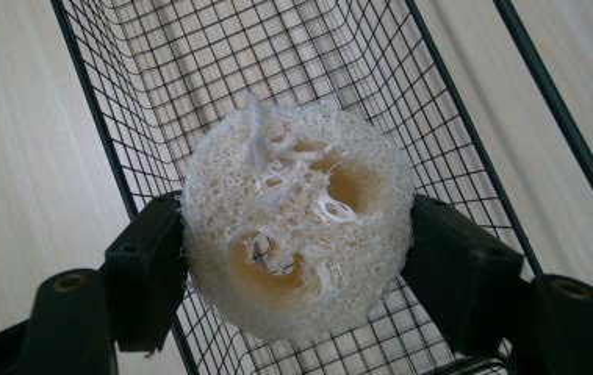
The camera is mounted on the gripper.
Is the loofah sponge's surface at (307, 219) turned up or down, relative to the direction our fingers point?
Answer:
up
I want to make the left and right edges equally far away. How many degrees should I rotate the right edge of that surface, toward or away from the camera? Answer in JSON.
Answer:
{"turn": "toward", "degrees": 13}
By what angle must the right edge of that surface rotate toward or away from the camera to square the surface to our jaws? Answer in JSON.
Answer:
{"turn": "toward", "degrees": 5}
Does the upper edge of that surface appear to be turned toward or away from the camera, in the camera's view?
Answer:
toward
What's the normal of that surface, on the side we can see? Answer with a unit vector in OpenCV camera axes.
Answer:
(0.19, 0.08, -0.98)
